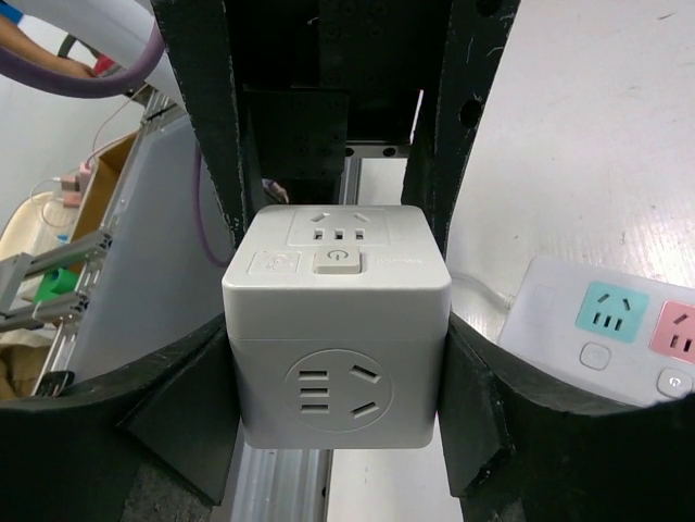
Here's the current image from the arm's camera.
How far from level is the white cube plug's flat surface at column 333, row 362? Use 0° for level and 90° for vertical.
59°
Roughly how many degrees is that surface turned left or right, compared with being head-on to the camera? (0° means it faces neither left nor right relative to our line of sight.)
left by 4°
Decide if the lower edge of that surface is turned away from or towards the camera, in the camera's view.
away from the camera
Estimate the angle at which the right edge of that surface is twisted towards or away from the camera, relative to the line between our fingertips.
0°
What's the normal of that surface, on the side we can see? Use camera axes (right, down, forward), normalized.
x=-0.02, y=0.41, z=-0.91
